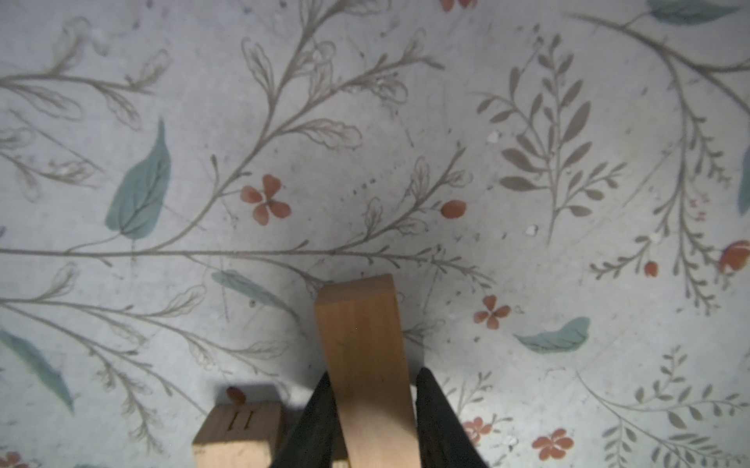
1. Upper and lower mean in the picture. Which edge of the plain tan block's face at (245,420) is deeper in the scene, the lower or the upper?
The upper edge
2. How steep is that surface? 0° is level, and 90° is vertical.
90 degrees
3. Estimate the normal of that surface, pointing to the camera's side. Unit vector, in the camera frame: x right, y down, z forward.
x=-0.01, y=-0.96, z=-0.27
